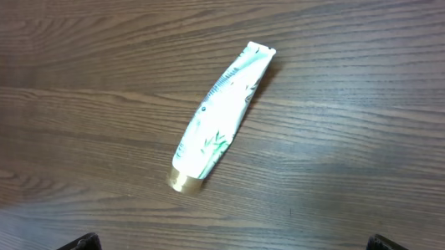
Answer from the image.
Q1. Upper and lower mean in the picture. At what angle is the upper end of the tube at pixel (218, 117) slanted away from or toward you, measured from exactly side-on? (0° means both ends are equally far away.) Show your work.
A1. Ends: upper (262, 42); lower (176, 190)
Axis, lower to upper (right, down, forward): (0.50, -0.86, -0.11)
Result: 6° toward

